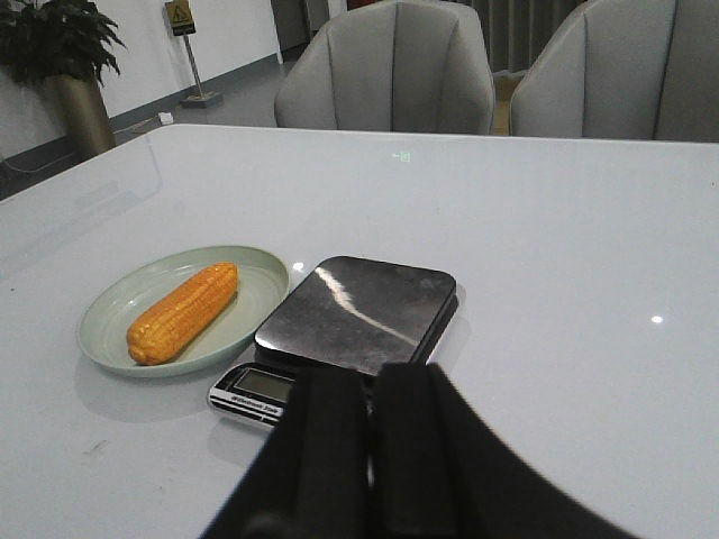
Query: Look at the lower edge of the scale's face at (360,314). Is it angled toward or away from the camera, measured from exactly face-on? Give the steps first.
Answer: Normal (right, down, forward): x=-0.13, y=-0.83, z=-0.54
Result: toward
